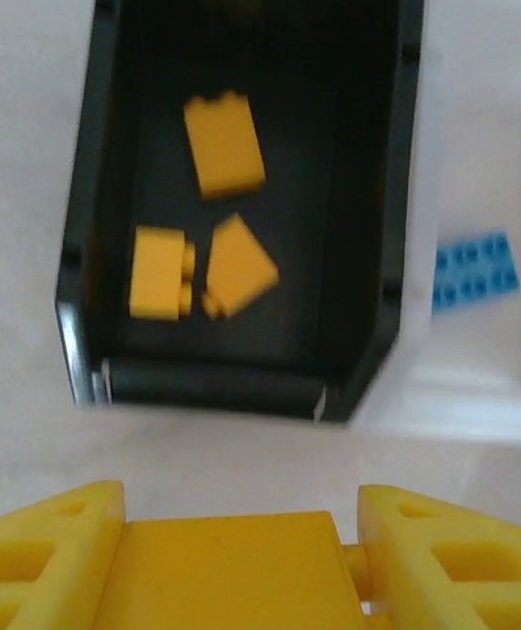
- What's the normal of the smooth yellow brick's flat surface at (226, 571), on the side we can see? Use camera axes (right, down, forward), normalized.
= [-0.02, -0.94, -0.33]
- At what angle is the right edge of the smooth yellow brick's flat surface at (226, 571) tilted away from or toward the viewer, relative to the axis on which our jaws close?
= toward by 2 degrees
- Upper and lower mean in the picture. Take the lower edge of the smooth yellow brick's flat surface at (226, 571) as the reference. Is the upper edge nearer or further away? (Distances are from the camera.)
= further away
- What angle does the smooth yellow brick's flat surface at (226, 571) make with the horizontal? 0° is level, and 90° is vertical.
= 69 degrees
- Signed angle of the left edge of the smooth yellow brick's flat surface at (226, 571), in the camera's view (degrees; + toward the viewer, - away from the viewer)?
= -4
